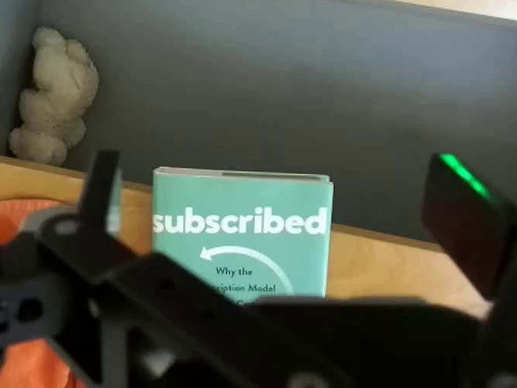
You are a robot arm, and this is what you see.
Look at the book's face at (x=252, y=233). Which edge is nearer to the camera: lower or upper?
the upper edge
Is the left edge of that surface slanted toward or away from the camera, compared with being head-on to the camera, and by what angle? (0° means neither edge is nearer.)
toward the camera by 1 degree
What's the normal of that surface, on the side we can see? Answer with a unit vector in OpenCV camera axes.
x=0.03, y=0.31, z=-0.95
